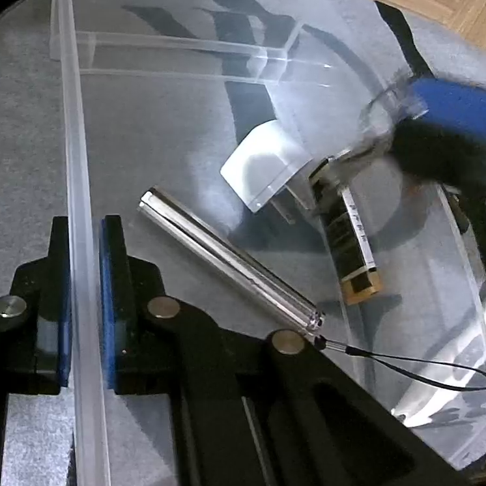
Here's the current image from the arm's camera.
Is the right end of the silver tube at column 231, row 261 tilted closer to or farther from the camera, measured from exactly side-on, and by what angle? 11 degrees farther from the camera.
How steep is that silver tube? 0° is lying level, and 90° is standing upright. 3 degrees.
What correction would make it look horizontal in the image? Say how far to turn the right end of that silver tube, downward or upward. Turn it 37 degrees upward.
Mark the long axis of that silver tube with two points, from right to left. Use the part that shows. column 320, row 326 and column 143, row 195
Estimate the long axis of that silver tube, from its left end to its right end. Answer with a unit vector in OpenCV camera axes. x=0.79, y=0.59, z=0.17
